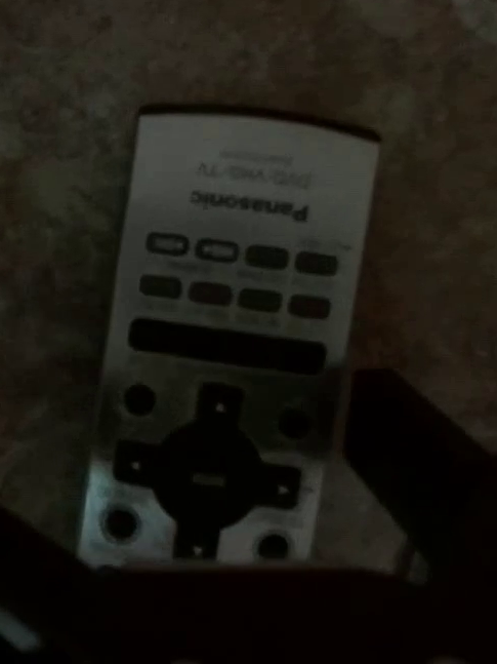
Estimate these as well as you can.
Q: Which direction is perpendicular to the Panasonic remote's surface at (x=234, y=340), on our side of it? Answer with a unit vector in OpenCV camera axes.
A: (0.18, 0.10, -0.98)
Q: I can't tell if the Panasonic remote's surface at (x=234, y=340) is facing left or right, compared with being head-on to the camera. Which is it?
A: Right
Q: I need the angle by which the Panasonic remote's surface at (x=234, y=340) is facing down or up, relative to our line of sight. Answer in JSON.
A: {"direction": "down", "degrees": 6}
